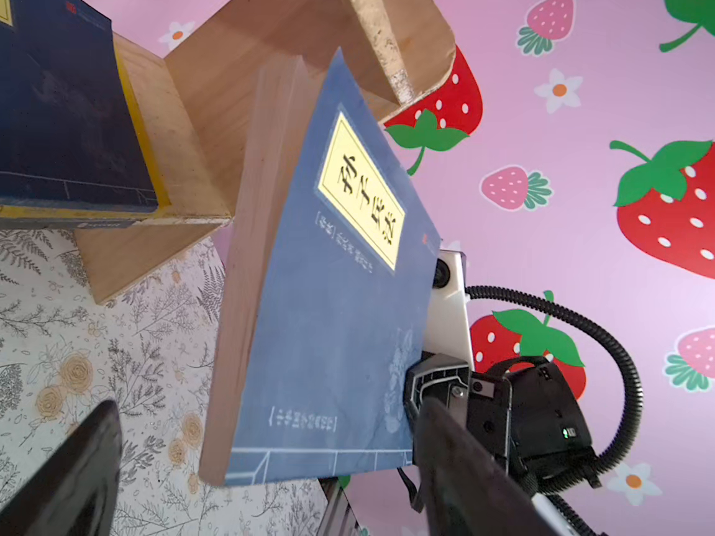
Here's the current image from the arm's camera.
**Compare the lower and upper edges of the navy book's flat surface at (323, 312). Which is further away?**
Lower

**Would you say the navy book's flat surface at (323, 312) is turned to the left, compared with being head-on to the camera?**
No

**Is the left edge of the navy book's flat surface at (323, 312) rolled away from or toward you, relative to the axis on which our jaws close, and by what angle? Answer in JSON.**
{"direction": "toward", "degrees": 54}

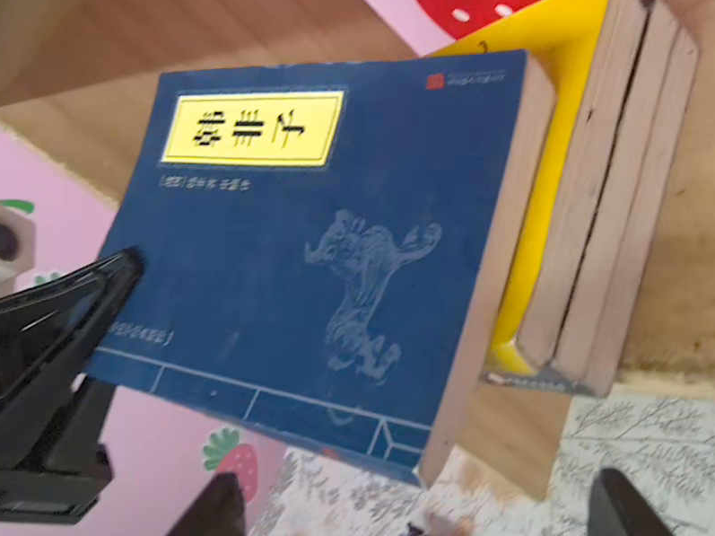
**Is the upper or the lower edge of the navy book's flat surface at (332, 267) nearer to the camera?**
Lower

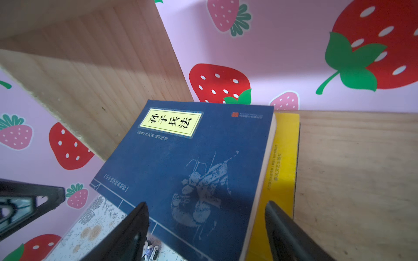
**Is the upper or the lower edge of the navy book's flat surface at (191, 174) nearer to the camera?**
Lower

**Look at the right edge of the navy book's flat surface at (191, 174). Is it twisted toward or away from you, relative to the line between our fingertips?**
Toward

